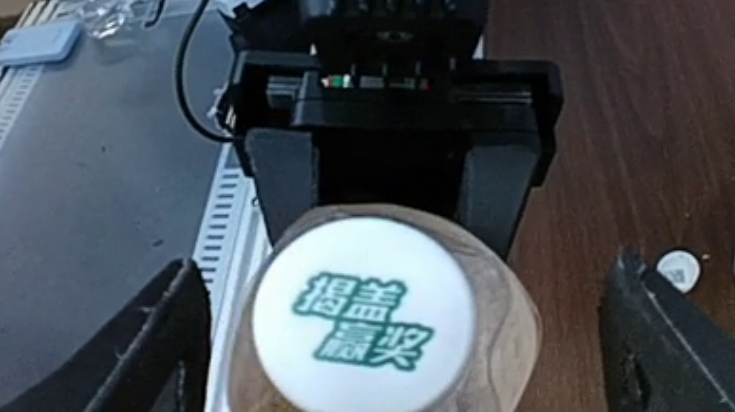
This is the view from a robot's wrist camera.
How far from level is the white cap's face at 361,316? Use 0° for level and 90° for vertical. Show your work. Normal (right, down, forward): x=-0.13, y=-0.30, z=-0.95
Up: x=-0.29, y=-0.49, z=-0.82
Result: 16°
